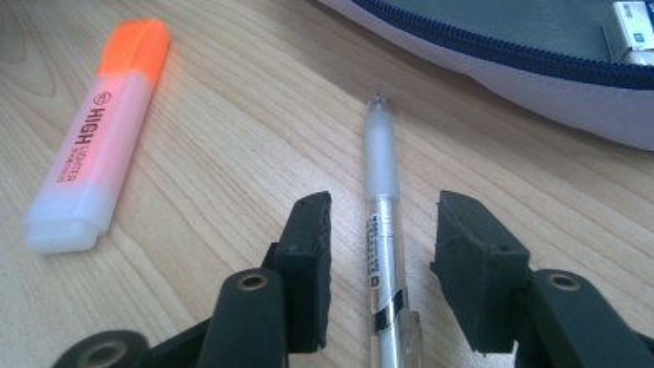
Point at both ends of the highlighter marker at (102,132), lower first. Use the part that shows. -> (55,254) and (148,14)
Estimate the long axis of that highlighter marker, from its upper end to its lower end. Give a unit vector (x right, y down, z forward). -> x=0.02, y=0.83, z=-0.56
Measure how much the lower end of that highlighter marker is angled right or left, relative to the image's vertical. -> 21 deg left
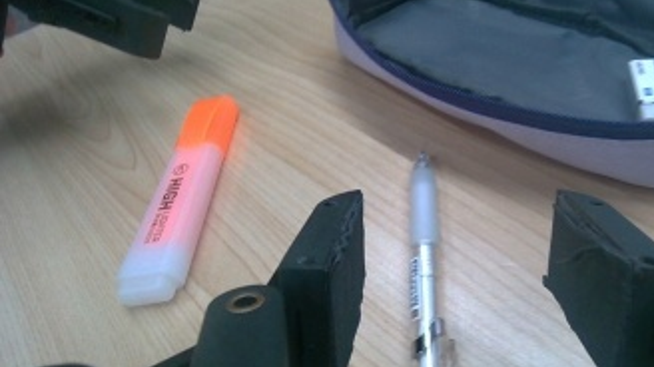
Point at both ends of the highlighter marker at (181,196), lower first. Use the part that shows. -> (138,307) and (221,94)
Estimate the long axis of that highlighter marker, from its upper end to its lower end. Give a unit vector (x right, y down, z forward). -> x=-0.08, y=0.74, z=-0.67
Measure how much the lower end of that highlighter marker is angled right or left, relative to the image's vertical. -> 21 deg left
